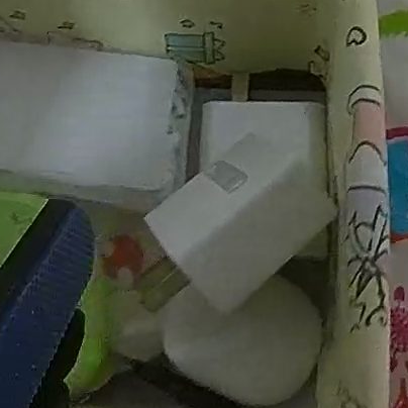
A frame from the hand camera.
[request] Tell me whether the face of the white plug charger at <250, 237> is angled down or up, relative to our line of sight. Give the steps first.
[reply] Normal (right, down, forward): (0.28, 0.23, -0.93)
Result: down
